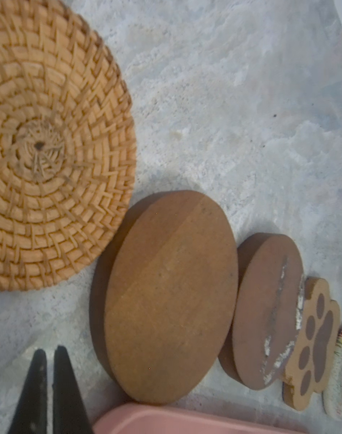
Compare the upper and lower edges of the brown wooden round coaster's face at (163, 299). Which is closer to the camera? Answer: upper
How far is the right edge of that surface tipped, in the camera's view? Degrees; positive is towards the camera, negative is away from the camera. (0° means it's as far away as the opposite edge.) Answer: -51
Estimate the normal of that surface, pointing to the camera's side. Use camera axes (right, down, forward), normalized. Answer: (0.78, 0.08, -0.63)
